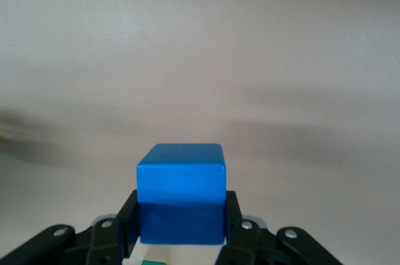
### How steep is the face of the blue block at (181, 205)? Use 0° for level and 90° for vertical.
12 deg

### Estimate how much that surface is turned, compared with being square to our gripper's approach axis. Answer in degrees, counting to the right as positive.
-2

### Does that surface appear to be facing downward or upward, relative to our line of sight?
downward

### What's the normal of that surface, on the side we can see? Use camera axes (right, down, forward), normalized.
[-0.03, 0.12, -0.99]

